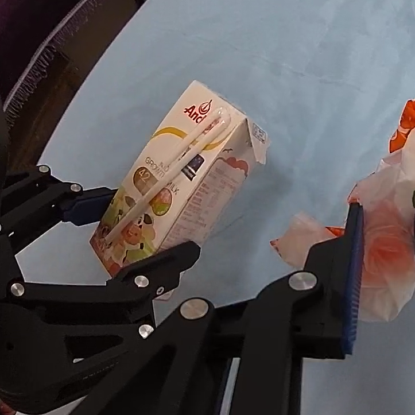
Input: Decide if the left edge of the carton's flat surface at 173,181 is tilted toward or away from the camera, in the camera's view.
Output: away
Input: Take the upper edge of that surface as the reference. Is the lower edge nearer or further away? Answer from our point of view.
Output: nearer
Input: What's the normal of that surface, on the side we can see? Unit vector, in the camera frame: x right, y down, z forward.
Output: [-0.55, -0.20, -0.81]
